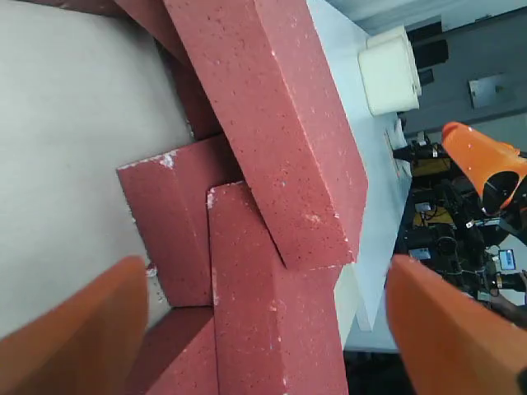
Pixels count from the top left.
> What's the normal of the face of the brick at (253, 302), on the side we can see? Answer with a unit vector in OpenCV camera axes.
x=-0.47, y=-0.12, z=-0.88
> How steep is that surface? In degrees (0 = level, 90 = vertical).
90 deg
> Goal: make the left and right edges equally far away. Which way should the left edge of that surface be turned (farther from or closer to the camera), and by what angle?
turn it 29 deg closer to the camera
